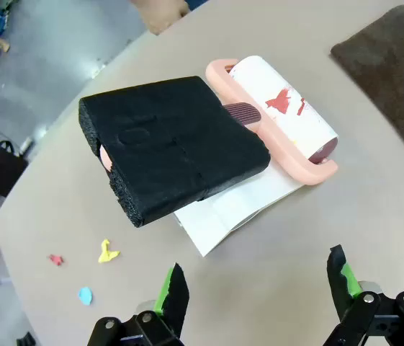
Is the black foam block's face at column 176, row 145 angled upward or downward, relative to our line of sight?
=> Up.
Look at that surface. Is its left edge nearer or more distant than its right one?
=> Nearer.
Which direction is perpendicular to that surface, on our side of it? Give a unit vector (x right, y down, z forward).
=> [0.32, -0.55, -0.77]
